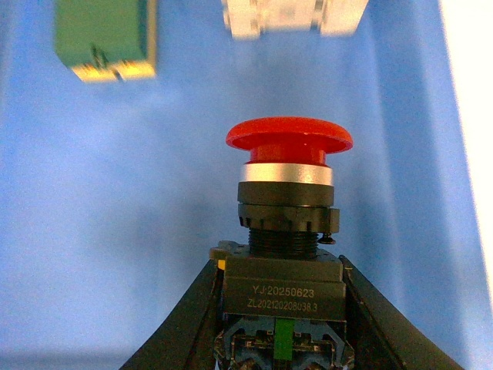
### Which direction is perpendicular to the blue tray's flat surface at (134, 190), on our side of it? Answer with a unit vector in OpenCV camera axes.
(-0.04, -0.21, -0.98)

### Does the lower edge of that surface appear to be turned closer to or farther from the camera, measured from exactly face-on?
closer

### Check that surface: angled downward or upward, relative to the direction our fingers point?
up

